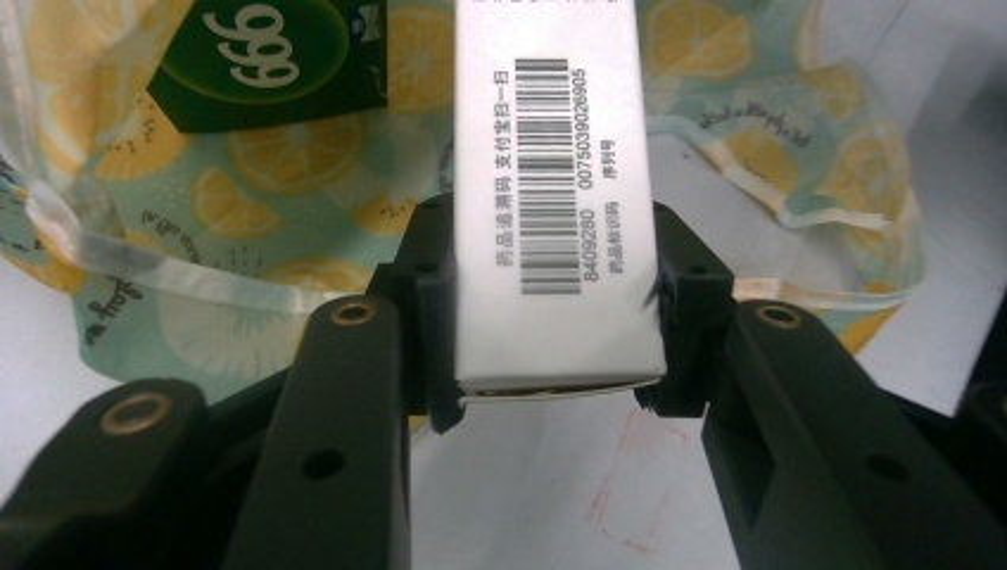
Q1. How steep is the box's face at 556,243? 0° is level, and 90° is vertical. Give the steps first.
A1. Normal (right, down, forward): x=-0.03, y=-0.30, z=-0.95
Up: x=0.18, y=-0.21, z=-0.96
Result: 13°

